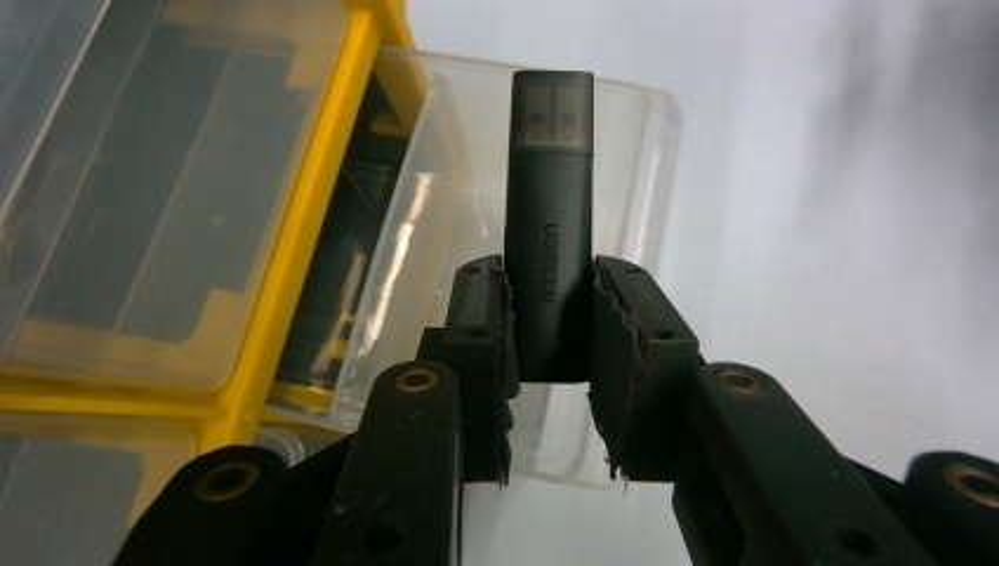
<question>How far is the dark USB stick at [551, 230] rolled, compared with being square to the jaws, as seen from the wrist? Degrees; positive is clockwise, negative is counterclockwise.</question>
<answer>1</answer>
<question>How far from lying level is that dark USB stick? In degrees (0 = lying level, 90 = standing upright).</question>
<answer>21 degrees</answer>
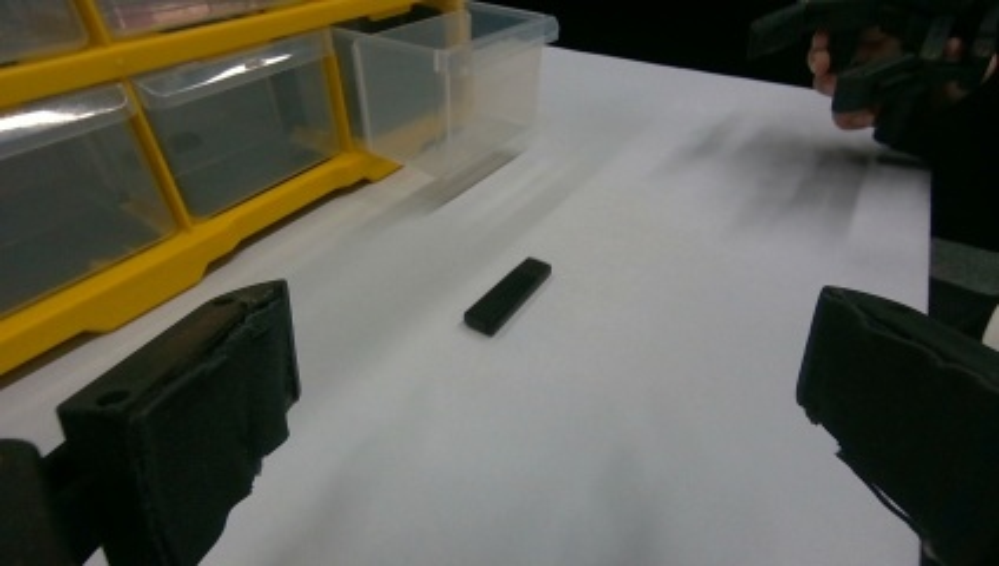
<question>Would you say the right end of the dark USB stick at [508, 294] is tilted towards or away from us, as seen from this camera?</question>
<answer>Away from us</answer>
